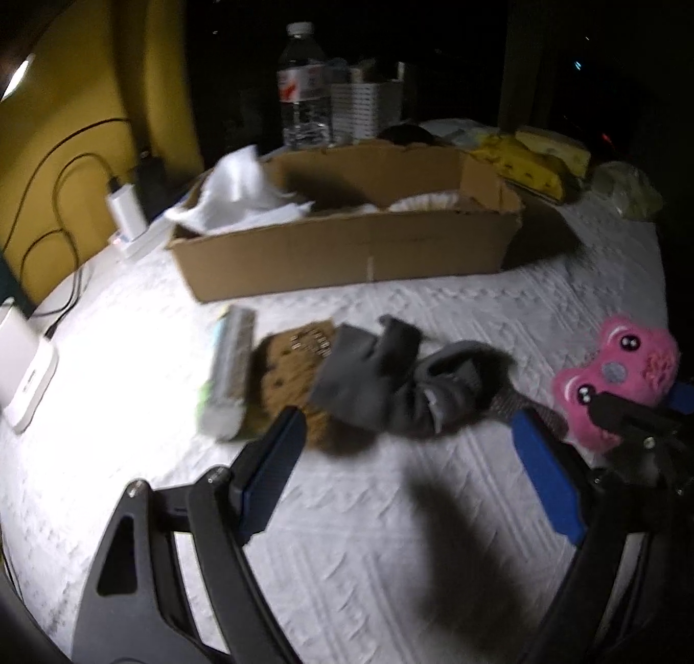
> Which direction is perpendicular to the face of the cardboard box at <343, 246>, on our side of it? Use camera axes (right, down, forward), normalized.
x=0.10, y=0.86, z=-0.50
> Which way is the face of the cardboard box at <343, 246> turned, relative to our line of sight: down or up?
down
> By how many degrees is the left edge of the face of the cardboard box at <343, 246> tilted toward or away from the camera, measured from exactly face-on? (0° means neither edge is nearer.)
toward by 5 degrees
